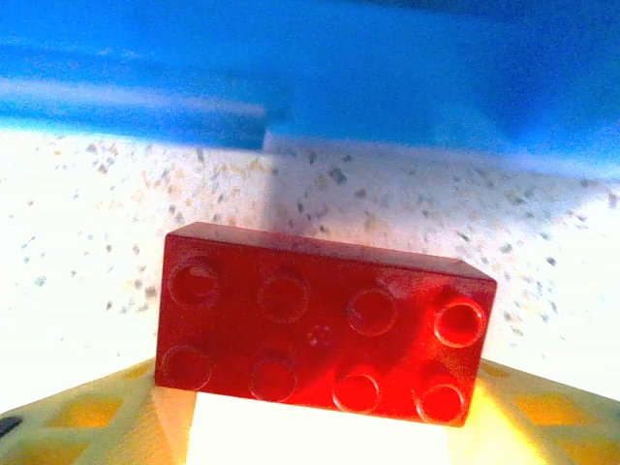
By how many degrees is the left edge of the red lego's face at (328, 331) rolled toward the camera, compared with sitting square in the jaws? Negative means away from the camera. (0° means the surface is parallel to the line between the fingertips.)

-1

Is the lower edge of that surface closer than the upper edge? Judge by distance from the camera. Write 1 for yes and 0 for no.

0

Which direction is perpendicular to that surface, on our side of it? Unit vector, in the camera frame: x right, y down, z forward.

x=-0.03, y=0.09, z=-1.00

